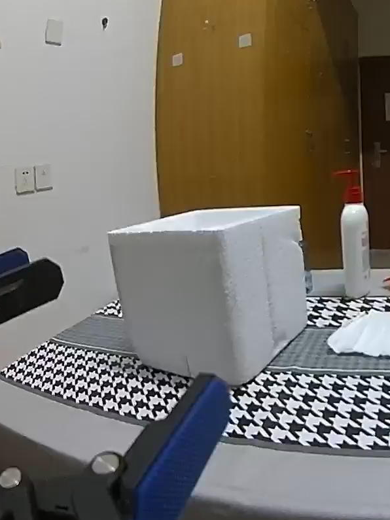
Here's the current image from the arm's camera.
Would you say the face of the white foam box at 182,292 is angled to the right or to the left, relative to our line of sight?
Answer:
left
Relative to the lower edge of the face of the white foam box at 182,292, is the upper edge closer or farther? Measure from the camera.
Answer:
closer
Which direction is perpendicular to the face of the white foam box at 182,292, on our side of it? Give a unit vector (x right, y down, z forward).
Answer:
[-0.62, 0.22, -0.75]
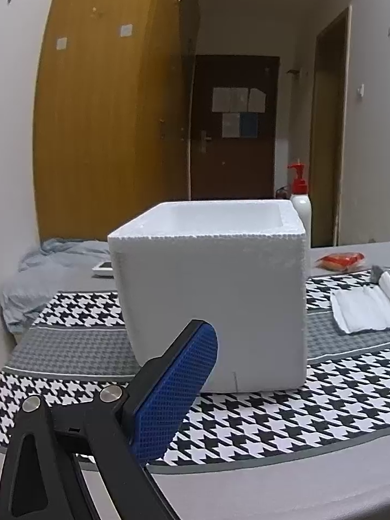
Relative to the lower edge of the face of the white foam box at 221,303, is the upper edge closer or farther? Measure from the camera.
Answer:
closer
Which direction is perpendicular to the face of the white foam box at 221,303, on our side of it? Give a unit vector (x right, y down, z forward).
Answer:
[-0.19, 0.31, -0.93]
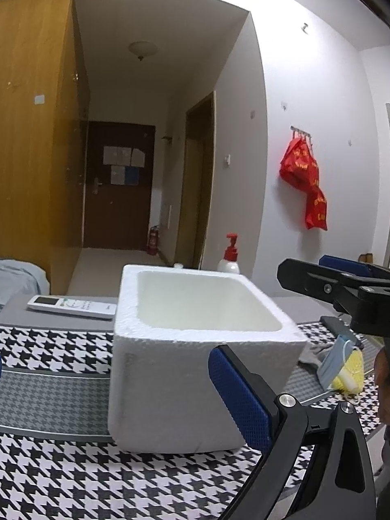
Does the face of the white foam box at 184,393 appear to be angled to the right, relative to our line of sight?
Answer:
yep
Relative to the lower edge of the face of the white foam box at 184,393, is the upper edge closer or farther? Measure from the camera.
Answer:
closer
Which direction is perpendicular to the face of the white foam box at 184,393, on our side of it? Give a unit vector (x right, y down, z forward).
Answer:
[0.23, 0.27, -0.94]
